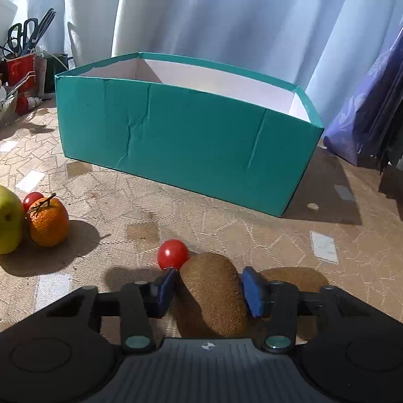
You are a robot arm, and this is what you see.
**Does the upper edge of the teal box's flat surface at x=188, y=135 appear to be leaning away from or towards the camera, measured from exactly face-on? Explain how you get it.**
Normal (right, down, forward): x=-0.25, y=0.62, z=-0.74
Result: towards the camera

